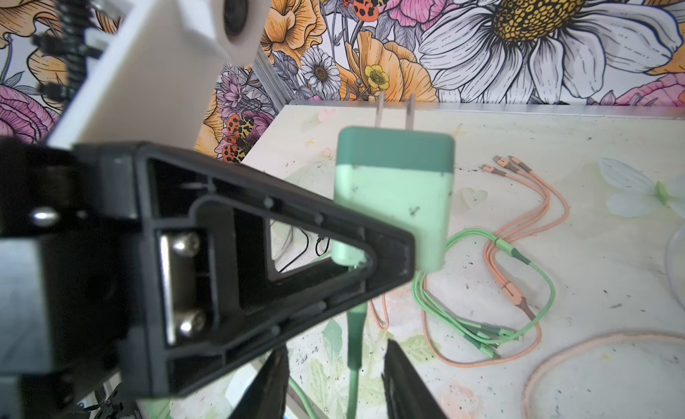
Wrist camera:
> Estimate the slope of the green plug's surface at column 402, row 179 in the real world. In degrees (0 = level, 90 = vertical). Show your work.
Normal (right, down, forward): x=0.02, y=0.01, z=-1.00
Up: x=-0.37, y=-0.54, z=-0.76
Result: 42°
